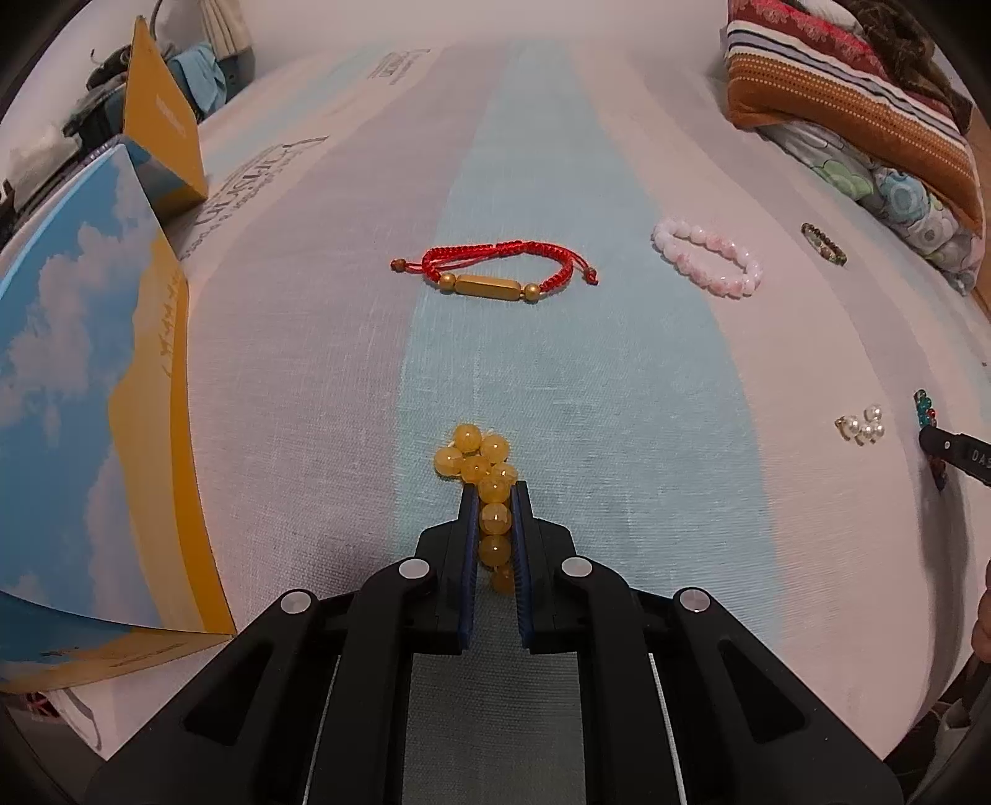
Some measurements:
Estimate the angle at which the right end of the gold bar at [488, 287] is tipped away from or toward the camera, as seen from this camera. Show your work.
Ends: right [522, 291]; left [454, 283]
Axis, left to right (right, down, forward): [0.99, 0.14, -0.05]
Result: toward by 6 deg

